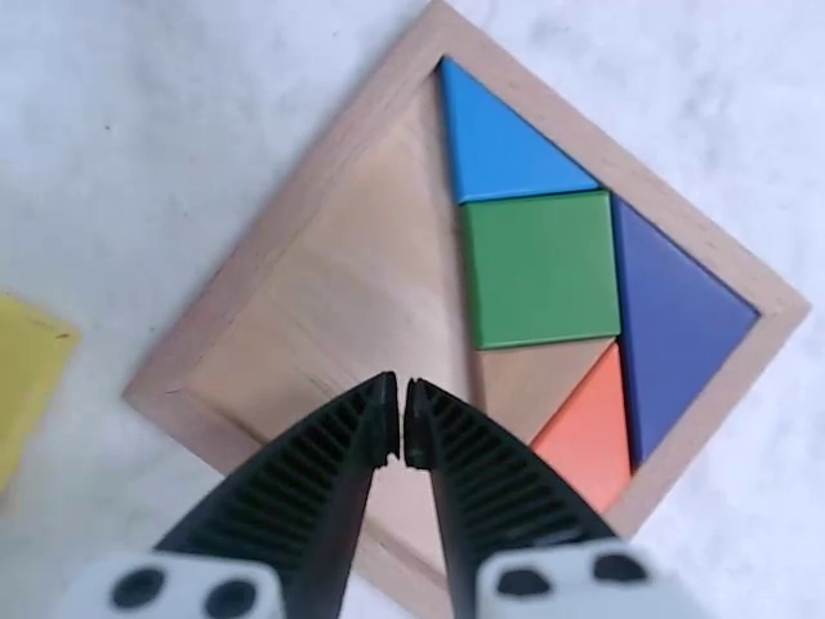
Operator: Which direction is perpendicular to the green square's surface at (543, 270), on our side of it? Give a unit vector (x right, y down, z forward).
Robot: (0.02, 0.01, -1.00)
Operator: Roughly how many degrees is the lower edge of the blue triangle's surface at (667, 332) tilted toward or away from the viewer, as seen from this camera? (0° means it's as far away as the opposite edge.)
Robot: 4° away
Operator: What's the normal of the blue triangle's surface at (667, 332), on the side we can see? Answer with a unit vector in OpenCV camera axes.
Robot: (0.05, 0.03, -1.00)
